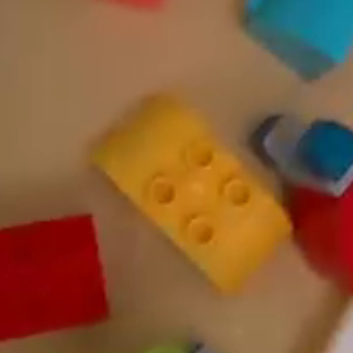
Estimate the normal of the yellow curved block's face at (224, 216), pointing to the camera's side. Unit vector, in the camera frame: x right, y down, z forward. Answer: [-0.04, -0.04, -1.00]
